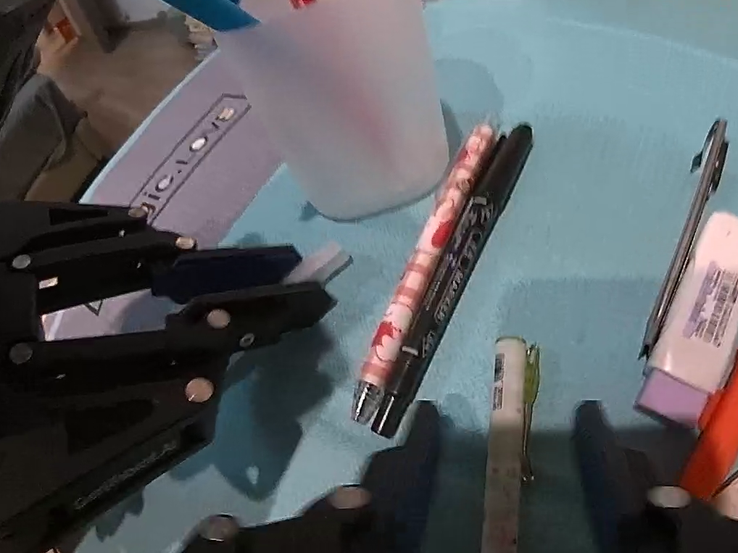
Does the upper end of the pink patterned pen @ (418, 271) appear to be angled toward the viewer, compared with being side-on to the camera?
no
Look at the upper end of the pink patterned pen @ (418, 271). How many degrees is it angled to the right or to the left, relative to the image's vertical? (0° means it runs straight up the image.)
to the right by 24°
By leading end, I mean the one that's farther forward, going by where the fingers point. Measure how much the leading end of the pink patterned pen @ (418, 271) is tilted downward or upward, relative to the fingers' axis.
upward by 49°
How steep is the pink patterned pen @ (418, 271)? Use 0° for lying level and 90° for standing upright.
0°
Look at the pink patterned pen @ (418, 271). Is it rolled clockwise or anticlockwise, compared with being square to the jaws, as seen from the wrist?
clockwise
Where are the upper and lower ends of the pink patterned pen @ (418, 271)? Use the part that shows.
(489, 124) and (356, 421)
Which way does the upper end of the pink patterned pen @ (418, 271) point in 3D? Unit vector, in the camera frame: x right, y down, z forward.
[0.41, -0.84, 0.35]
